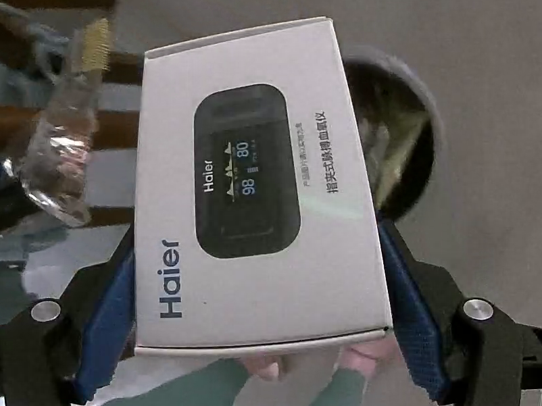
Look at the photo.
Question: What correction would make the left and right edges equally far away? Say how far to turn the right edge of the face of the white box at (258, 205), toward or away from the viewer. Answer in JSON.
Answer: {"turn": "away", "degrees": 14}

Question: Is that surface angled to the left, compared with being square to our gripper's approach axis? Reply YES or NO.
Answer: YES

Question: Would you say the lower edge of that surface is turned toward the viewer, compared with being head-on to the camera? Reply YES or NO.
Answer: YES

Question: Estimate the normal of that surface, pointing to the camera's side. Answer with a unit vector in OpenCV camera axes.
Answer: x=-0.20, y=-0.30, z=-0.93

